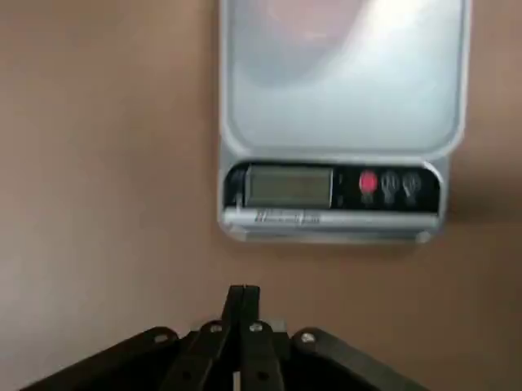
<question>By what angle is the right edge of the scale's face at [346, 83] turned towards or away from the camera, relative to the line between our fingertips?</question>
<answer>3 degrees away</answer>
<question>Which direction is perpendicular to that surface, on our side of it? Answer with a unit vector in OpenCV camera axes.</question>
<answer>(0.03, 0.06, -1.00)</answer>
